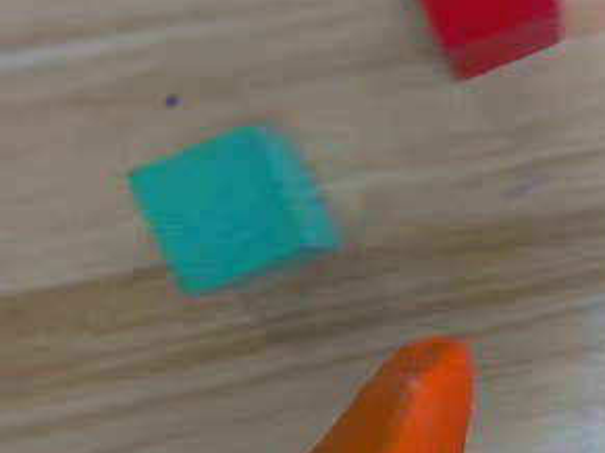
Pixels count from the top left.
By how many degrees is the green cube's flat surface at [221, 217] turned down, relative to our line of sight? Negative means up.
-3
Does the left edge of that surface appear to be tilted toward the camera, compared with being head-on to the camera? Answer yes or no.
No.
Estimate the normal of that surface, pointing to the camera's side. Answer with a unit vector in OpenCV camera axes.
x=-0.28, y=-0.03, z=-0.96
